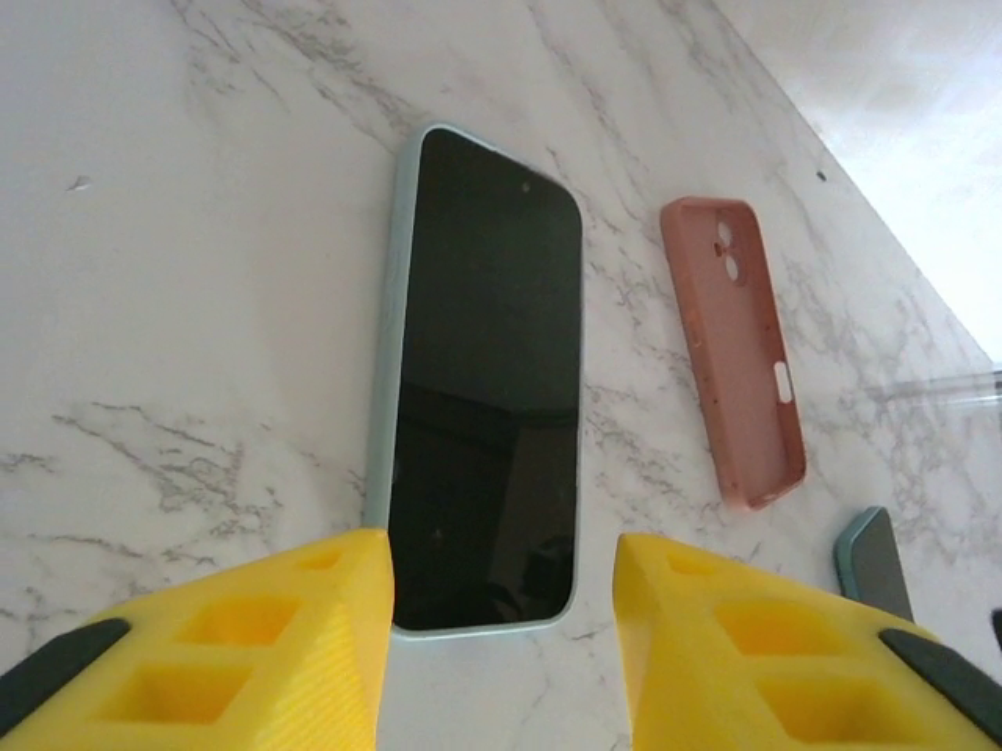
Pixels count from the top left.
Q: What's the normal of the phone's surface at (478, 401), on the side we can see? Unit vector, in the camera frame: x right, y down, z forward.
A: x=0.64, y=-0.15, z=-0.75
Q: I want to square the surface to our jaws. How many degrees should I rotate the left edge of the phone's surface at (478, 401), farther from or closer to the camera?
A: turn it 40° farther from the camera
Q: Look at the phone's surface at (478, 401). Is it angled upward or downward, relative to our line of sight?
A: up
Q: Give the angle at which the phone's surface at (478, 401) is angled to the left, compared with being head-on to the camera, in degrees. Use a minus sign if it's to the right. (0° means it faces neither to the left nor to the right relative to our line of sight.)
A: -38
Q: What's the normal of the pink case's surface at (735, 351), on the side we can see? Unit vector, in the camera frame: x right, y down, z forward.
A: x=0.66, y=-0.15, z=-0.74
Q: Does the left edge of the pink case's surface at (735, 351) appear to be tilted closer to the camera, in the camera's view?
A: yep
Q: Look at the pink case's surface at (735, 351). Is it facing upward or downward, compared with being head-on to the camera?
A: up
